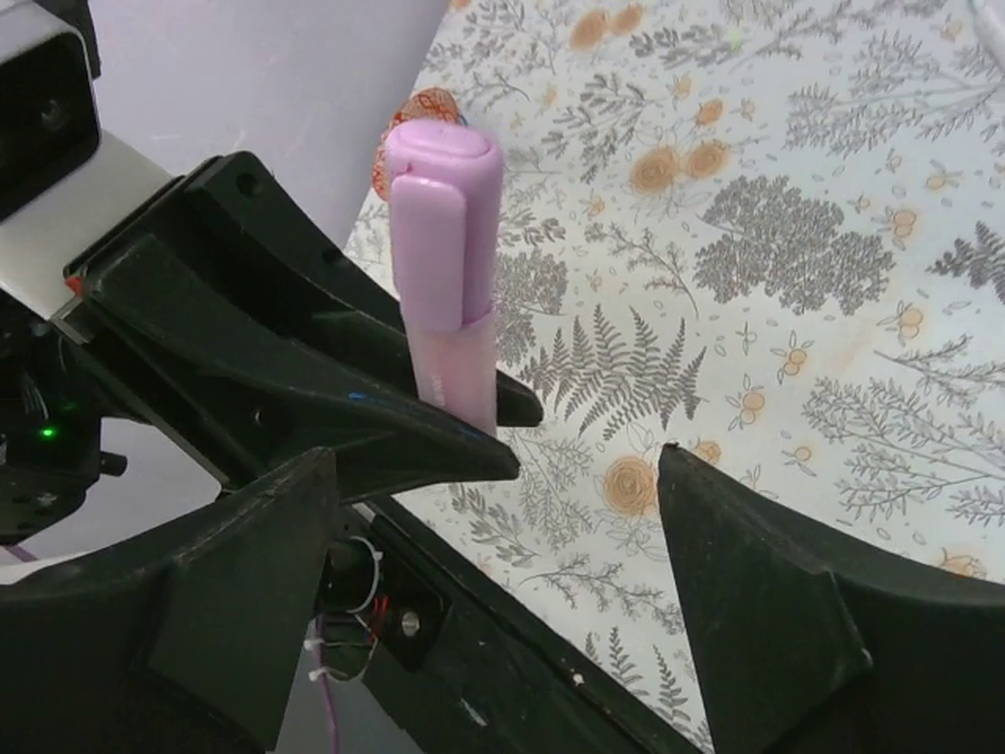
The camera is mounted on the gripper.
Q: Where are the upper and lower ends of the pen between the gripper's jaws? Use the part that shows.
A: (440,119) and (458,438)
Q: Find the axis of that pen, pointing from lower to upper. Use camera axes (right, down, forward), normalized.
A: [0.03, -0.59, -0.81]
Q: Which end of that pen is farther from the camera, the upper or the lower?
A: lower
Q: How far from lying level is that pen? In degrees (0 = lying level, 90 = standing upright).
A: 46°
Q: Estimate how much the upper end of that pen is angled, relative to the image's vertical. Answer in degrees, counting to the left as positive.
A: 3
